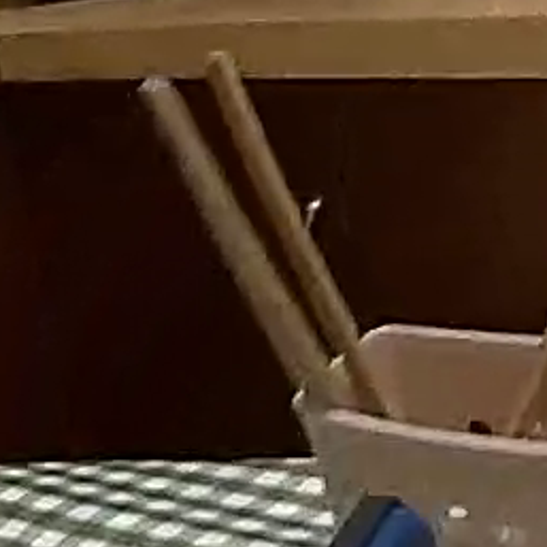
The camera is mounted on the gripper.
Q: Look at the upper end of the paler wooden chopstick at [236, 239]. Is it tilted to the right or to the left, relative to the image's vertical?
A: Left.
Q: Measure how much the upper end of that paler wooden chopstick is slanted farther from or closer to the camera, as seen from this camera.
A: 5 degrees closer.
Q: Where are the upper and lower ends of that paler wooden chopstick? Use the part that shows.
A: [151, 75] and [327, 399]
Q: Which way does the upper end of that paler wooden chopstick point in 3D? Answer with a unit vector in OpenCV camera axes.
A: [-0.50, -0.86, -0.12]
